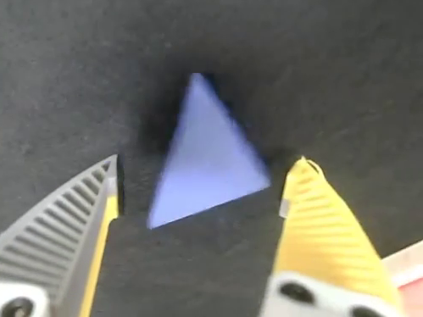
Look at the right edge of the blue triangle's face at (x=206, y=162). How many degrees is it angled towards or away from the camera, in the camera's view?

towards by 2°

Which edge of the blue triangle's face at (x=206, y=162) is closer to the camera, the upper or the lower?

upper

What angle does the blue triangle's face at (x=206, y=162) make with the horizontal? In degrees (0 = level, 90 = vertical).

6°

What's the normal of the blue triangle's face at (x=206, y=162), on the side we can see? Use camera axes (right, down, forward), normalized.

[-0.01, 0.64, -0.77]

